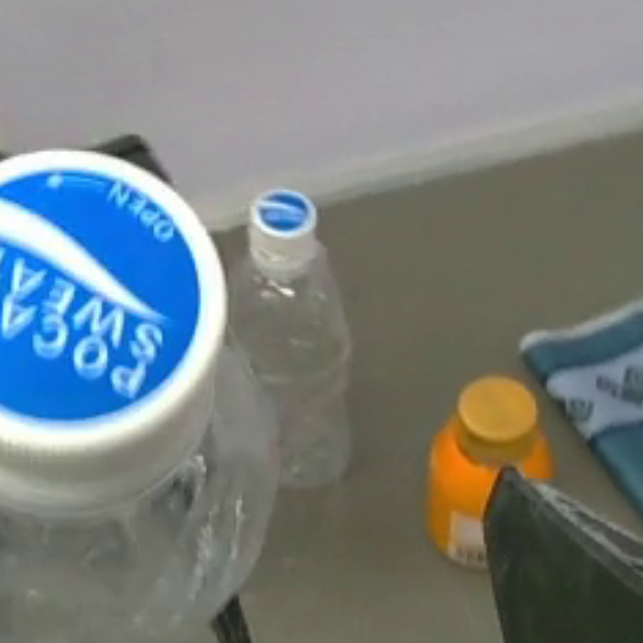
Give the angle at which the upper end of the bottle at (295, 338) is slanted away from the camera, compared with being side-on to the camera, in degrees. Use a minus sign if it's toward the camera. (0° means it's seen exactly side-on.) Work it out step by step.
Ends: upper (264, 192); lower (326, 485)
Axis, lower to upper (right, down, forward): [-0.13, -0.68, -0.72]
Result: -48

